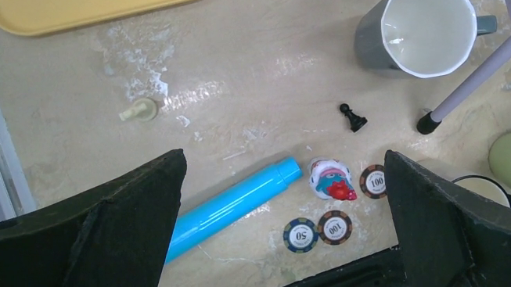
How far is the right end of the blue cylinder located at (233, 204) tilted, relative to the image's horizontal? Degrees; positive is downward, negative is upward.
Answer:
-31
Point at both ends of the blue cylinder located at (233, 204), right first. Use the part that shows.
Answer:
(298, 164) and (159, 249)
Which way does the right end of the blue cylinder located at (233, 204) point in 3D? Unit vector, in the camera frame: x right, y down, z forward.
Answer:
[0.86, -0.51, -0.02]
